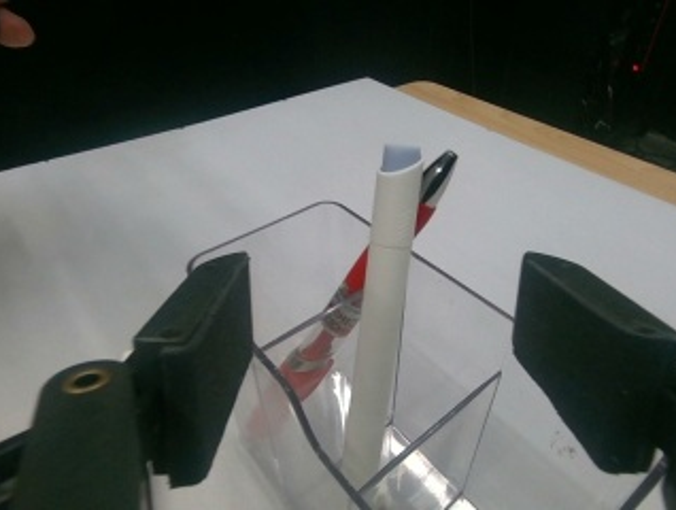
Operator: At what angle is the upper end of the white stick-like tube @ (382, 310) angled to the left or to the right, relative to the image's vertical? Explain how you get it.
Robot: Ends: upper (402, 146); lower (360, 486)
Result: 7° to the right
